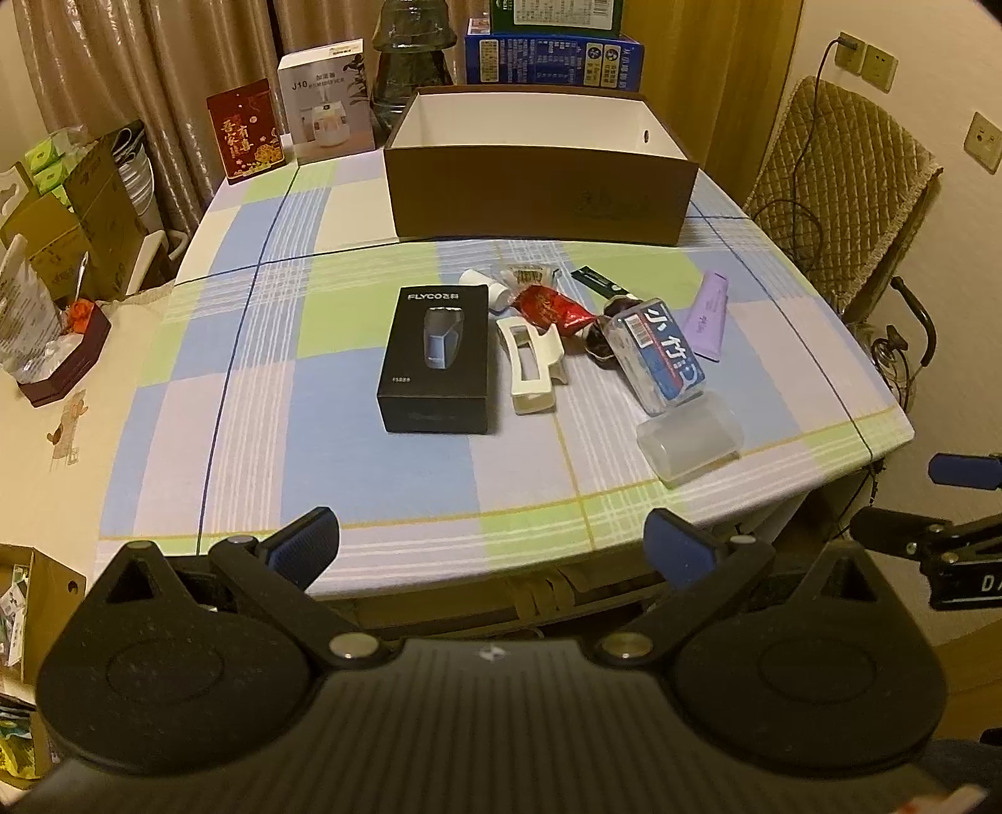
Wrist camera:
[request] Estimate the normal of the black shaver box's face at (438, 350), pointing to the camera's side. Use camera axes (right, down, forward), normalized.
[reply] (0.03, -0.59, -0.80)
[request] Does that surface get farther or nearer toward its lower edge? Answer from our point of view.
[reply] Nearer.
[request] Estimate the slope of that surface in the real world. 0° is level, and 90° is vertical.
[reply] 1 degree.
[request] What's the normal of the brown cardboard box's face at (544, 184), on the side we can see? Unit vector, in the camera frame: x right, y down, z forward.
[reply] (-0.01, 0.83, -0.56)
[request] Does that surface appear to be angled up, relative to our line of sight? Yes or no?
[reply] No.
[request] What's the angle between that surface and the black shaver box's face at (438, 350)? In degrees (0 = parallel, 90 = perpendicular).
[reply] 88 degrees.
